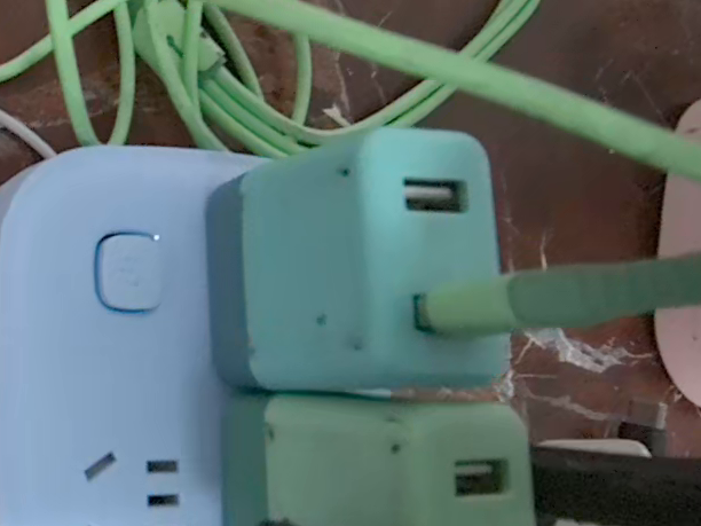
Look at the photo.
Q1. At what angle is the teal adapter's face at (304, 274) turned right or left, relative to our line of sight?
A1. 47° left.

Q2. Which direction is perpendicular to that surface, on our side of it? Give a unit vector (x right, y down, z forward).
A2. [-0.70, 0.04, -0.72]

